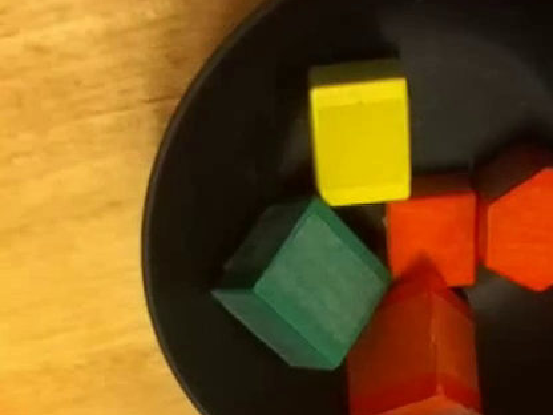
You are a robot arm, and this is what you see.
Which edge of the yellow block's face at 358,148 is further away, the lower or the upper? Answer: The lower edge
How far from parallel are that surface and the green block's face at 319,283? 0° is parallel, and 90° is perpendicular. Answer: 38 deg
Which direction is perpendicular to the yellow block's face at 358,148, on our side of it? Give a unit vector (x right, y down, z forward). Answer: x=-0.03, y=0.36, z=-0.93
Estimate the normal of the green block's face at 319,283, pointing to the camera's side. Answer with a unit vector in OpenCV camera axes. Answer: x=0.54, y=0.07, z=-0.84
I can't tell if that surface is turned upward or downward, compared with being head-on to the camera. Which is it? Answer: Downward
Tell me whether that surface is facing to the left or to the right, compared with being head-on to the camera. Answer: To the right
